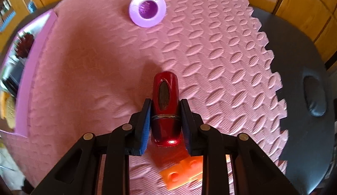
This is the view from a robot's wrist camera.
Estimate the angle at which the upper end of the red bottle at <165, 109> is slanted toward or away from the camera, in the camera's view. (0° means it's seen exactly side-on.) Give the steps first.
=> Ends: upper <165, 71>; lower <166, 146>
Axis, lower to upper (right, down, forward): [-0.03, -0.93, 0.38]
Result: away from the camera by 19 degrees
